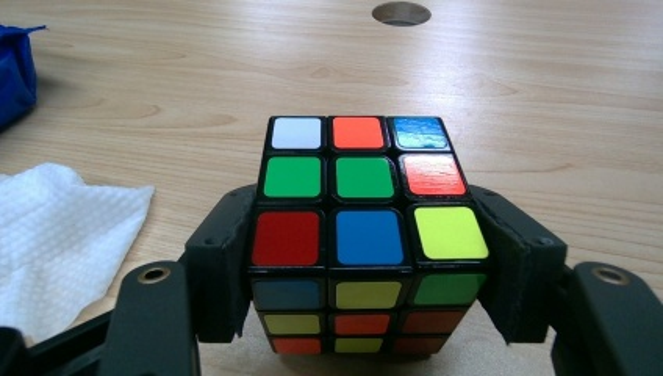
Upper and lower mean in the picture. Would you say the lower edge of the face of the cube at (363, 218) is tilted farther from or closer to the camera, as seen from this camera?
Closer to the camera.
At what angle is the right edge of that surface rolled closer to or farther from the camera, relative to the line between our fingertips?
Farther from the camera by 1 degree.
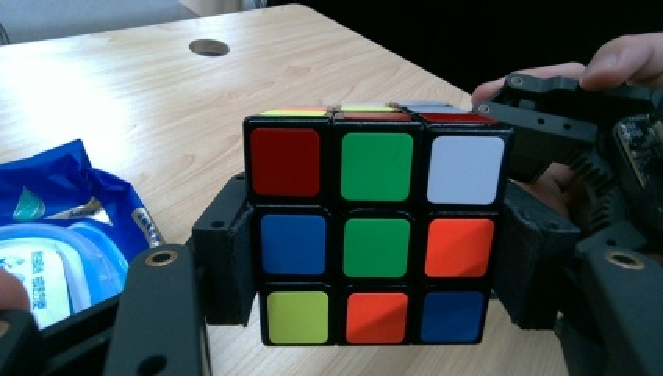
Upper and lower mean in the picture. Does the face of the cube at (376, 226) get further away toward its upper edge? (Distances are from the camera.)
No.
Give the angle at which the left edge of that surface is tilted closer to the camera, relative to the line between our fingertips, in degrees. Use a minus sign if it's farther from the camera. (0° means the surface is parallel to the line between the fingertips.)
-1
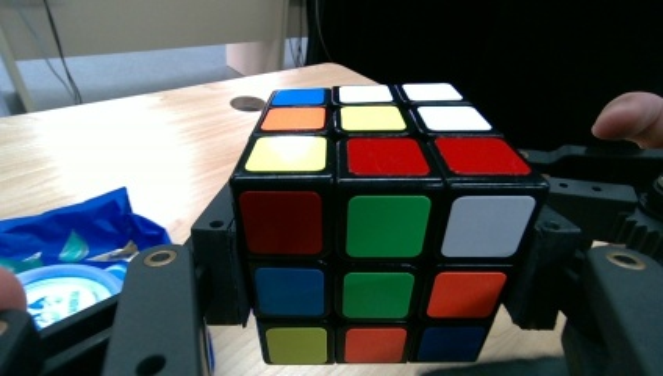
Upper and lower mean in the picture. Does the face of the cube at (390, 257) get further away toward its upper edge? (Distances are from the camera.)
No.
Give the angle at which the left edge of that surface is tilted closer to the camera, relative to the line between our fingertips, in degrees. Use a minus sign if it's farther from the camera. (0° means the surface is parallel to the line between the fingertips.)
-2
